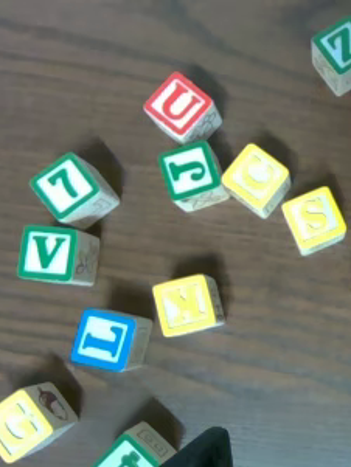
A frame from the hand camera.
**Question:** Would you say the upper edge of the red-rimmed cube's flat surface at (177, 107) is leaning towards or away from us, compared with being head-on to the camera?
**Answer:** Away from us

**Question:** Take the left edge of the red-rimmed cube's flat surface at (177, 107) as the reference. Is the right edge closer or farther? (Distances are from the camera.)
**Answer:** Closer

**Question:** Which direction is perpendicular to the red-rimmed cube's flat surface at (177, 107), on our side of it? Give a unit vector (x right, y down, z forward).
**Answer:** [-0.27, -0.17, -0.95]

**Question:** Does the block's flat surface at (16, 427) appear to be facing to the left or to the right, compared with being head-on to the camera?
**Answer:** To the left

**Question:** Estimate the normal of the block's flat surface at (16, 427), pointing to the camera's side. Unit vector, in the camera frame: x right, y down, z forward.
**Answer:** [-0.27, -0.17, -0.95]

